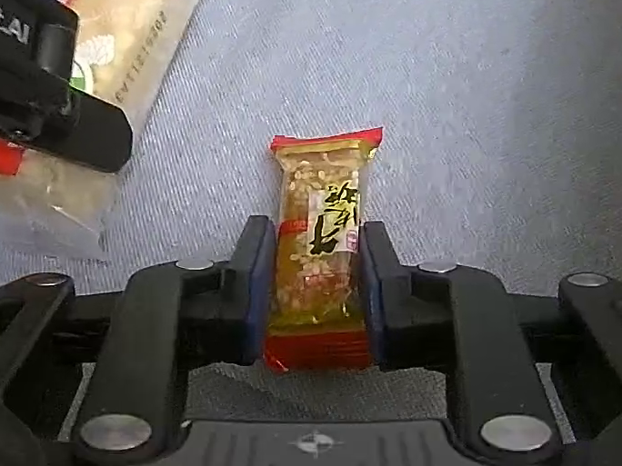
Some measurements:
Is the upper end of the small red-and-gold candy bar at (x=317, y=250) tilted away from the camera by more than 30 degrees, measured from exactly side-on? yes
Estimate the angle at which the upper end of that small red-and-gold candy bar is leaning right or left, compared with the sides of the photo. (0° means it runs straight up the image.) right by 1 degree
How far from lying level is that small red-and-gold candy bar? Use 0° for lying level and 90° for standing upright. 12 degrees
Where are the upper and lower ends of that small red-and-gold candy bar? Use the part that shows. (x=319, y=126) and (x=315, y=373)
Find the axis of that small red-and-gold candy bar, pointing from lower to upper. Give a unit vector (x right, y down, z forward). x=0.02, y=-0.74, z=0.67
